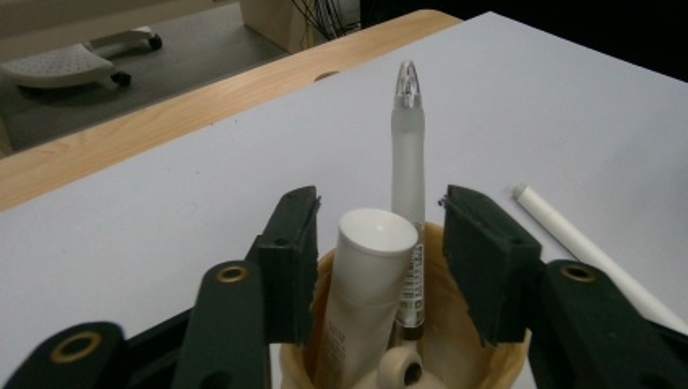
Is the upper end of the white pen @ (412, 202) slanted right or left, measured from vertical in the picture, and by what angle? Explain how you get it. Ends: upper (405, 62); lower (418, 344)
Result: Left by 3 deg.
